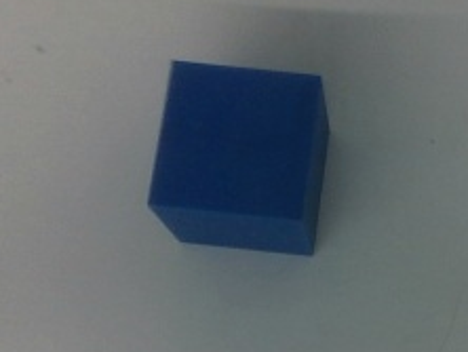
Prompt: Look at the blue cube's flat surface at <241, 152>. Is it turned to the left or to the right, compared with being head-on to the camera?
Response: left

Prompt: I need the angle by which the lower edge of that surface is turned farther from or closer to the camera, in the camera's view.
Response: closer by 19 deg

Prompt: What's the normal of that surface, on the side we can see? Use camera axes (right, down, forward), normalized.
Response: (-0.18, -0.30, -0.94)

